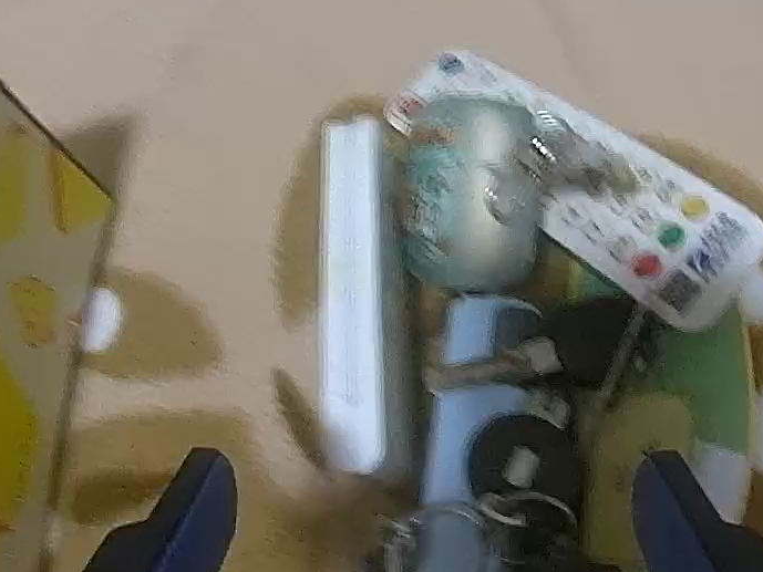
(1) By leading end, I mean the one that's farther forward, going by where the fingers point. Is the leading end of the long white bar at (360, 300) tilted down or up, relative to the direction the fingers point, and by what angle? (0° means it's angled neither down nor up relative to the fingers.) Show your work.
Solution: Ends: upper (353, 118); lower (371, 483)
Axis, lower to upper (right, down, forward): (-0.06, -0.93, 0.37)
Fingers: (0.07, -0.26, 0.96)
Result: 53 deg up.
